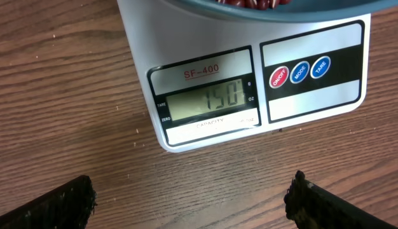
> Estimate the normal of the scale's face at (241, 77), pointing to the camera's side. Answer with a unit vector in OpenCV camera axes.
x=0.08, y=0.30, z=-0.95
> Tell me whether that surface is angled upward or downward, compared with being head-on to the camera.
Down.
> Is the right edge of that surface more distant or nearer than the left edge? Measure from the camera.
More distant.
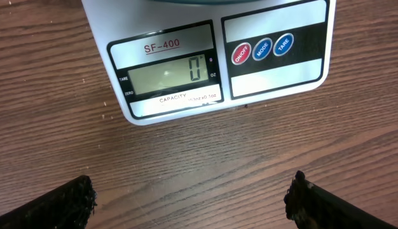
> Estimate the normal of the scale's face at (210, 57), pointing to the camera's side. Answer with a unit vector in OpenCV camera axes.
x=0.10, y=0.44, z=-0.89
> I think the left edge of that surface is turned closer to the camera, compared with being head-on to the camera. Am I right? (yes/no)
Yes.
